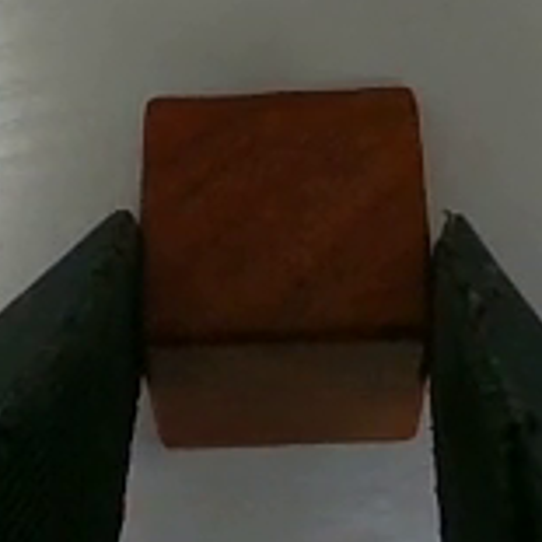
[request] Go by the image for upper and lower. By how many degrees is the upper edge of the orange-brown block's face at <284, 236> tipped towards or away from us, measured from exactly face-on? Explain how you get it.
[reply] Normal (right, down, forward): (-0.03, -0.20, -0.98)
Result: 13 degrees away from us
